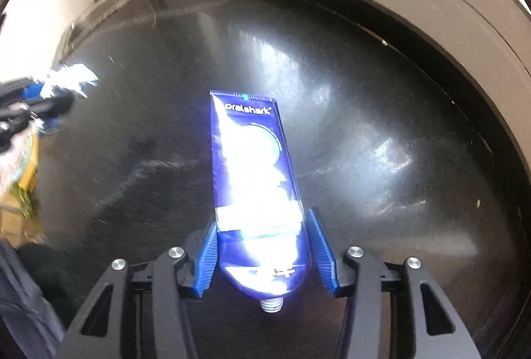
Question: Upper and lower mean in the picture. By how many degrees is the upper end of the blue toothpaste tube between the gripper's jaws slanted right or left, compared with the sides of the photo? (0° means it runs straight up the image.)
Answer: left by 8°

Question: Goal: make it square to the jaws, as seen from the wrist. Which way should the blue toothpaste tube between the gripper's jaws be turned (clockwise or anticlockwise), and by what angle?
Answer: turn it clockwise by 11°

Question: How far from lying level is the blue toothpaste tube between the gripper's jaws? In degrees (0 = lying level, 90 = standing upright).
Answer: 4°

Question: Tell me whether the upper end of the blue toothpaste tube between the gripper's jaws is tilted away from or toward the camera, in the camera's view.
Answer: away

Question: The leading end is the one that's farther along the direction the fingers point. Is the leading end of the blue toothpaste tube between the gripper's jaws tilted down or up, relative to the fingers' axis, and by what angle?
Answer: up by 51°

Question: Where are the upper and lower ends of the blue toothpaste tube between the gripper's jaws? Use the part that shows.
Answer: (241, 86) and (273, 312)

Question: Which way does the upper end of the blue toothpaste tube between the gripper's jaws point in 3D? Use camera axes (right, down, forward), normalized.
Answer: x=-0.15, y=-0.93, z=0.33

